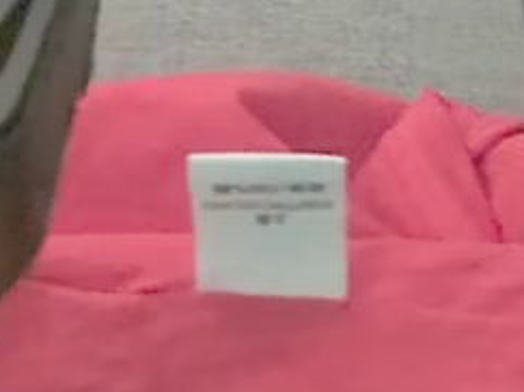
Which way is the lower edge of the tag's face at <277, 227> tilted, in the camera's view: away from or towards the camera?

Away from the camera.

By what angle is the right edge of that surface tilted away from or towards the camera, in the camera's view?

Towards the camera by 10 degrees.

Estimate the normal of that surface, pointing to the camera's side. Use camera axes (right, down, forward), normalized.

(-0.14, 0.66, -0.74)

